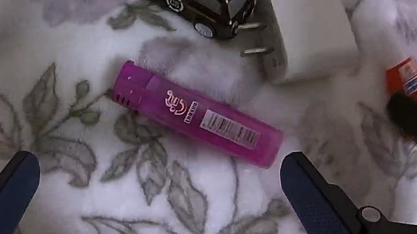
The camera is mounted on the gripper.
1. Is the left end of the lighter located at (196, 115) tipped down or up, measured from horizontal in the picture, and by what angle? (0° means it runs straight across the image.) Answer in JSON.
{"direction": "up", "degrees": 25}
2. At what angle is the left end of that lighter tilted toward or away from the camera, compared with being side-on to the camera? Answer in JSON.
{"direction": "toward", "degrees": 4}
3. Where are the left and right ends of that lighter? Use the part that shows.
(114, 76) and (279, 152)
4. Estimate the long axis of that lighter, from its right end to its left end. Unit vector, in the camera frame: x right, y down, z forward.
x=-0.90, y=-0.42, z=-0.11
